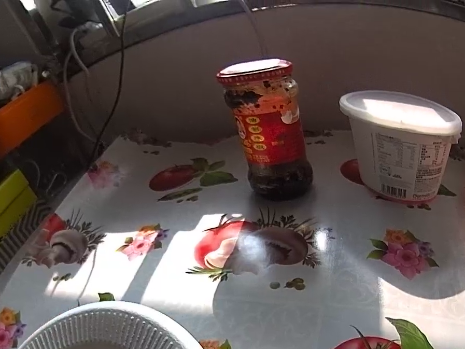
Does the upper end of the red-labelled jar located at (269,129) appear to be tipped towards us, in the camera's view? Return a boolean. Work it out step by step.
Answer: Ends: upper (249,61); lower (285,199)
Axis, lower to upper (right, down, forward): x=-0.26, y=-0.86, z=-0.44
Result: True
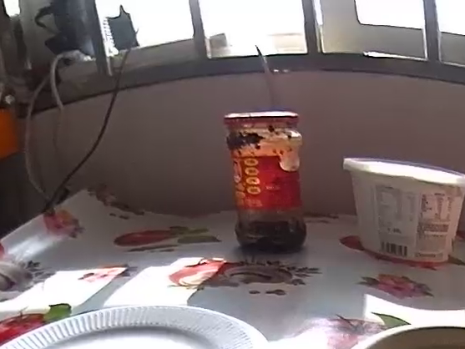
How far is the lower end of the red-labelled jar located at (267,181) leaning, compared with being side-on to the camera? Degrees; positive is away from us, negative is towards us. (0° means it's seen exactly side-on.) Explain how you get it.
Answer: Ends: lower (273,252); upper (259,111)
Axis, upper to lower (right, down, forward): x=0.10, y=0.99, z=0.12
Result: 8
